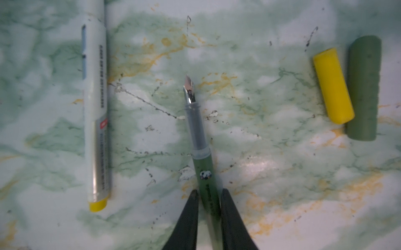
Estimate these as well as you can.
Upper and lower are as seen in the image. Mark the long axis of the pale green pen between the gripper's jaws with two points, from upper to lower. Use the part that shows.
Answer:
(186, 75) and (220, 249)
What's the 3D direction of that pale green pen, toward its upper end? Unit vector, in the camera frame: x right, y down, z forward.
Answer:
[-0.20, -0.97, -0.12]
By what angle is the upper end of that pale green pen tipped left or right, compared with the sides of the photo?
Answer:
Left by 11 deg
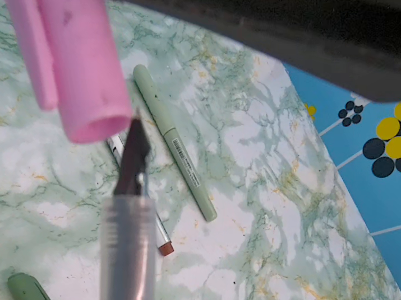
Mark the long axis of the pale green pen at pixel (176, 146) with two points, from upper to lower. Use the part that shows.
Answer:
(136, 66) and (213, 219)
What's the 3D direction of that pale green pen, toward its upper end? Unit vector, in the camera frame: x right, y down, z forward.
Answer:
[-0.50, -0.85, 0.18]
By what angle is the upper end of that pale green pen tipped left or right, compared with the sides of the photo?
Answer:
Left by 27 deg
